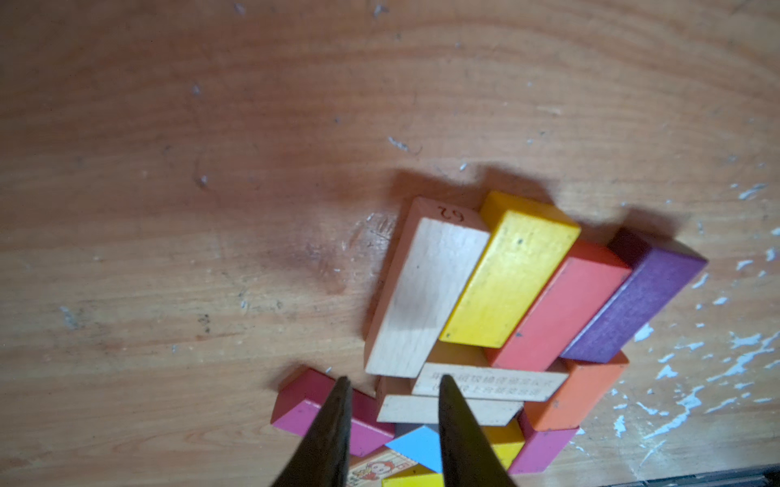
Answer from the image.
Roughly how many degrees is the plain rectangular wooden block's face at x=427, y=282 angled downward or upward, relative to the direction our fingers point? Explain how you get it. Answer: Normal (right, down, forward): x=0.05, y=0.58, z=-0.82
Fingers: x=0.01, y=-0.48, z=0.88
Result: downward by 7°
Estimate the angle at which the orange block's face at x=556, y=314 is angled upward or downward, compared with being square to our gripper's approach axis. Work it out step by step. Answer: Normal (right, down, forward): x=0.06, y=0.55, z=-0.83
Fingers: x=0.01, y=-0.48, z=0.88
Result: downward by 5°
